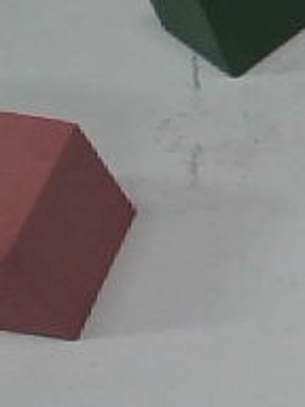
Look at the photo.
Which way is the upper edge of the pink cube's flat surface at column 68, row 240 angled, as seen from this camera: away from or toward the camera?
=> Toward
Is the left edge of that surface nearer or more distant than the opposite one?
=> Nearer
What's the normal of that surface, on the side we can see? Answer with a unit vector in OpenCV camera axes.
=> x=0.88, y=0.13, z=-0.45
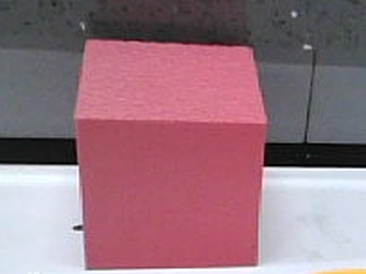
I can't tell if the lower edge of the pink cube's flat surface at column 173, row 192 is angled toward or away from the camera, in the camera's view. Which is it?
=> Away
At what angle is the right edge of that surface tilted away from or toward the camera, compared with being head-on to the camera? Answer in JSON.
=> {"direction": "none", "degrees": 0}
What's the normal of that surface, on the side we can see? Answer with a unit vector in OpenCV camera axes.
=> x=0.01, y=0.50, z=-0.87
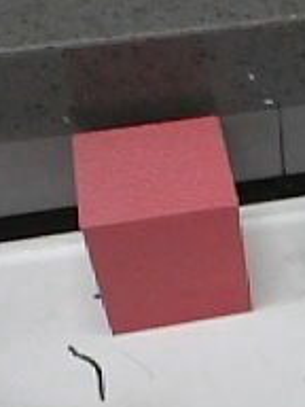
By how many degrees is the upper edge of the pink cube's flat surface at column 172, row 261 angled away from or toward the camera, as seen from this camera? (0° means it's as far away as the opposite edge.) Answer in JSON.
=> {"direction": "toward", "degrees": 43}
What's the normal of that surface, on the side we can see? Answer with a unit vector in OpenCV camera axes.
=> x=0.08, y=0.64, z=-0.77
